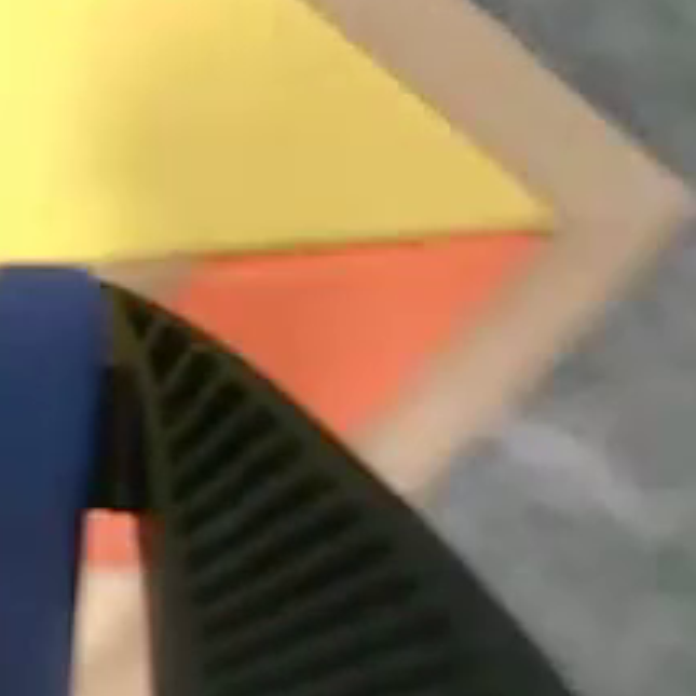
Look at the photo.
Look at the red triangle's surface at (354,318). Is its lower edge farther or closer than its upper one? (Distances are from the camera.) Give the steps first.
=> Normal (right, down, forward): (0.16, 0.46, -0.87)
Result: farther
